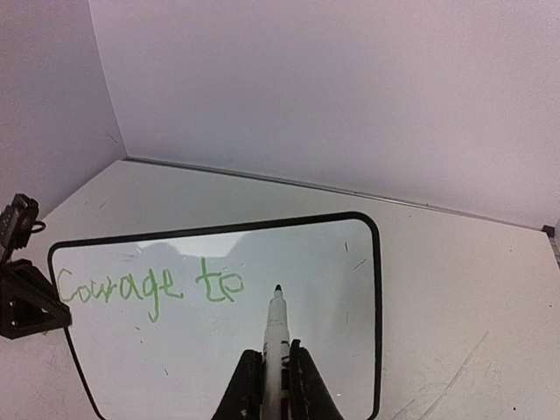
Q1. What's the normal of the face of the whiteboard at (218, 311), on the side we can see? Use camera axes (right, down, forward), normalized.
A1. x=0.01, y=0.07, z=-1.00

